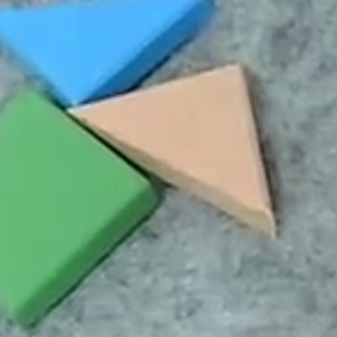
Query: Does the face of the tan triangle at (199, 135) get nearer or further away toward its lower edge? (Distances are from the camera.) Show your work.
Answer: Normal (right, down, forward): (-0.19, -0.50, -0.85)
Result: Nearer.
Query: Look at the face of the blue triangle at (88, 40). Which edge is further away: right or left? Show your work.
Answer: Normal (right, down, forward): (-0.19, -0.52, -0.83)
Result: Left.
